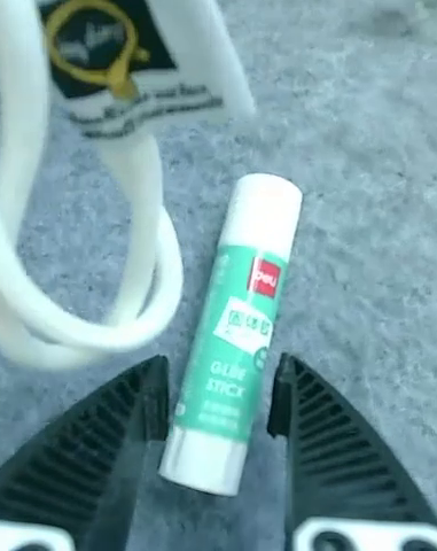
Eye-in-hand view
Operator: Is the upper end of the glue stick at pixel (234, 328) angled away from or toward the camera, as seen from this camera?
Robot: Away
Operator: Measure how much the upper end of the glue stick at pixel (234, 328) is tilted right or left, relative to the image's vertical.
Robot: Right by 12°
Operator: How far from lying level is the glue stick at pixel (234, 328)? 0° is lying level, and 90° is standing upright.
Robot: 1°
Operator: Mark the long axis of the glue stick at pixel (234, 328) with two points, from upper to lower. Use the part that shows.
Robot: (267, 175) and (200, 490)
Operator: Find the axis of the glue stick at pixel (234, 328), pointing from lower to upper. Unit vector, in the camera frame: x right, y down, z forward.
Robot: (0.22, -0.94, 0.27)
